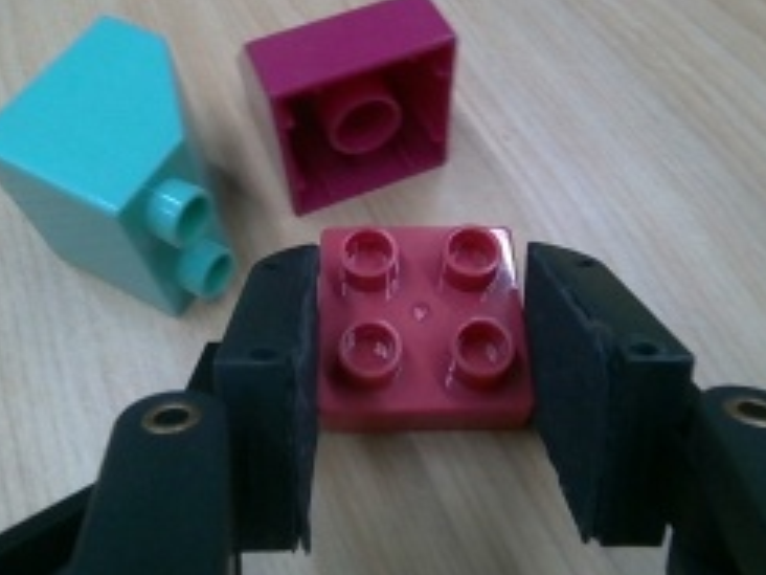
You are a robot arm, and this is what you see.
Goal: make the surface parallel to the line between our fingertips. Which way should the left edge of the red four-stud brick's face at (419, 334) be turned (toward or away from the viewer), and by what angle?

0 degrees

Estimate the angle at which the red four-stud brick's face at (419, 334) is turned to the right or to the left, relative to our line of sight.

to the right by 4 degrees

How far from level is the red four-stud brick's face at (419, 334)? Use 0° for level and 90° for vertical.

3 degrees

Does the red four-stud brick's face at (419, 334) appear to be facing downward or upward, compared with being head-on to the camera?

upward

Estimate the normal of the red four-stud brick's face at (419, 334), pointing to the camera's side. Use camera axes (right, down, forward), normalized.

(0.02, -0.44, -0.90)

